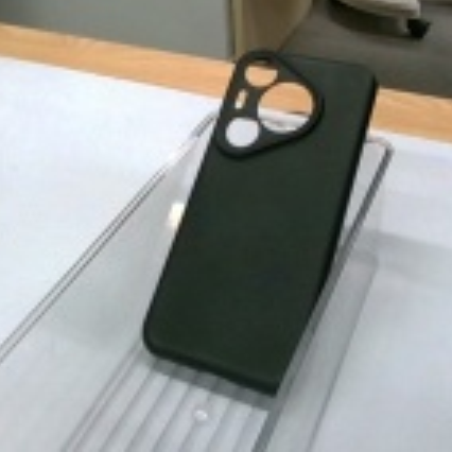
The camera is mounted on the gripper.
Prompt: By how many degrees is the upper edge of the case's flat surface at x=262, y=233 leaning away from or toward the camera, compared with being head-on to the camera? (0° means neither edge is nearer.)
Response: 17° away

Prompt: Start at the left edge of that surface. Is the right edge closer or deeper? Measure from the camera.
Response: Closer

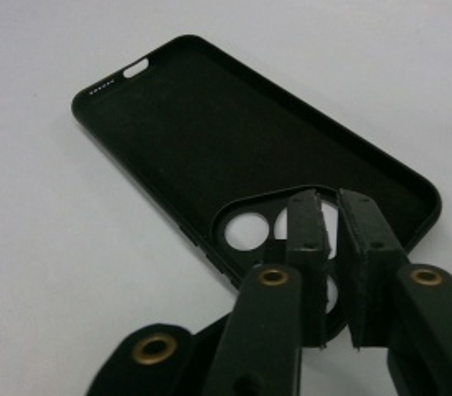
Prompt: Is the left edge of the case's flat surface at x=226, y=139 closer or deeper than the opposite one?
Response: Deeper

